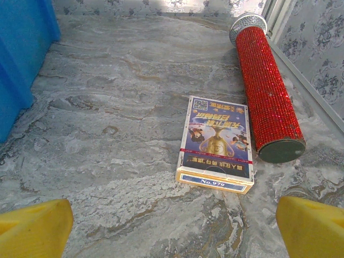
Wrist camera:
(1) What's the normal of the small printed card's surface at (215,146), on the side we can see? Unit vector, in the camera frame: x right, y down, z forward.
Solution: [0.07, -0.64, -0.77]
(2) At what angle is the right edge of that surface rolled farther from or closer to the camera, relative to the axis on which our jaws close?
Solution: farther from the camera by 5°
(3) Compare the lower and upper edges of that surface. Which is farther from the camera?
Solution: the upper edge
